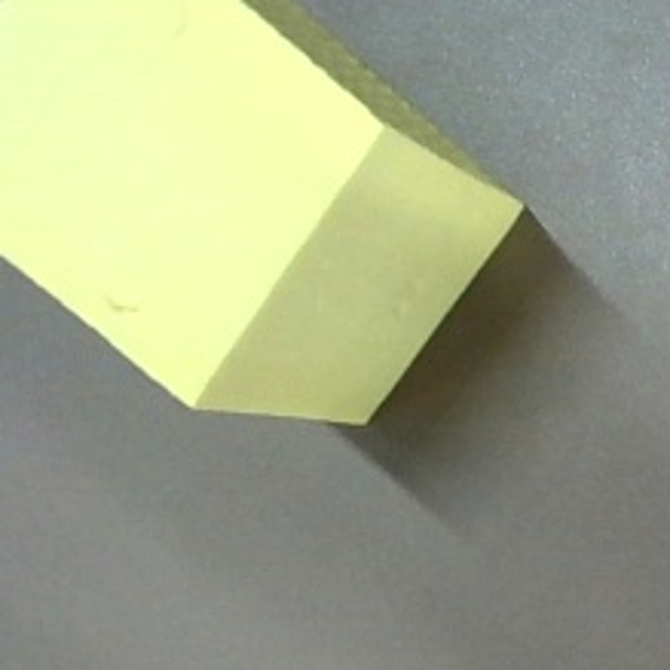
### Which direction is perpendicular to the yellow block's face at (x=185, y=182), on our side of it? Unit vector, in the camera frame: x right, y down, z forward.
(-0.46, -0.05, -0.89)

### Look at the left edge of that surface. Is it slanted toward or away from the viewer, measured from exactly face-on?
Away.

